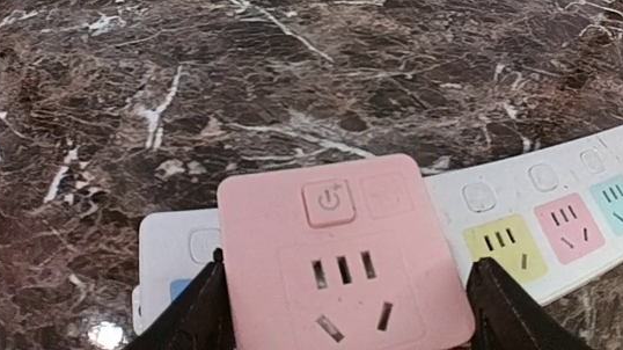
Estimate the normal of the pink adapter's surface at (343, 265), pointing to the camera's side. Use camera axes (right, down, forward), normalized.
(0.05, -0.51, -0.86)
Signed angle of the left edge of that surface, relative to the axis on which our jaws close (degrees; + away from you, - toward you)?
-8
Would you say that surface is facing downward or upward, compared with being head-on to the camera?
Upward
